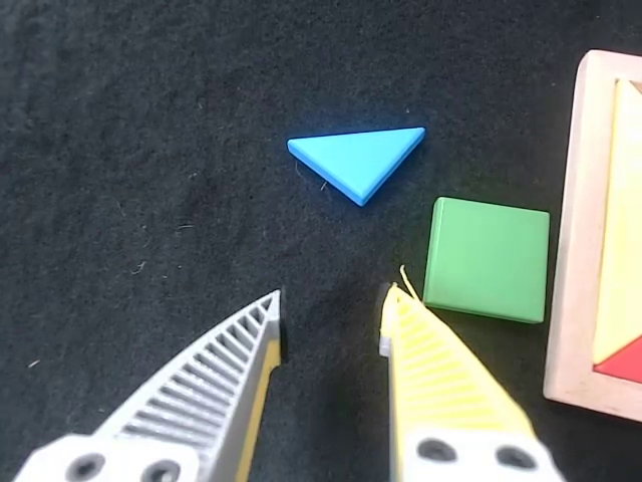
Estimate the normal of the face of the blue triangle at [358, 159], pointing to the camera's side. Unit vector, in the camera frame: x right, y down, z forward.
x=-0.09, y=-0.28, z=-0.96

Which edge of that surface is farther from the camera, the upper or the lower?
Upper

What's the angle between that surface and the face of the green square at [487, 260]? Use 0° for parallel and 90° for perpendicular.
5°

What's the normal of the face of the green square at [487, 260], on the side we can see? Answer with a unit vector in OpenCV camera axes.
x=-0.05, y=-0.21, z=-0.98

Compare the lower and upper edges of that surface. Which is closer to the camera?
Lower

